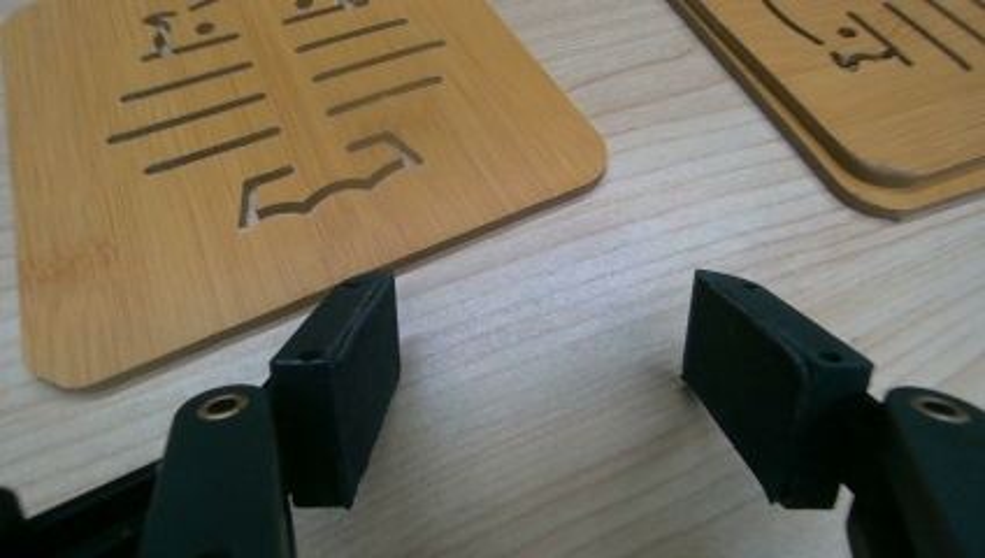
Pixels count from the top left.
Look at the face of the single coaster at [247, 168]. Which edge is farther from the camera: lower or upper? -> The upper edge
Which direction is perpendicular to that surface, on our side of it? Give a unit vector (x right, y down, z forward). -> x=0.03, y=-0.50, z=-0.87
